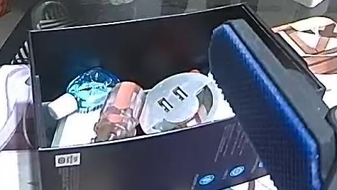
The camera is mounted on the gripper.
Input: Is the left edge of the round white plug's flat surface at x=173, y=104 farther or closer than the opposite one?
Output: farther
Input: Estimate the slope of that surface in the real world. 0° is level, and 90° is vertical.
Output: 24°
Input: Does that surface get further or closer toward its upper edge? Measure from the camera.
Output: further
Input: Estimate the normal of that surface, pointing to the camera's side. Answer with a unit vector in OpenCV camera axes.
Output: x=-0.24, y=-0.54, z=-0.81
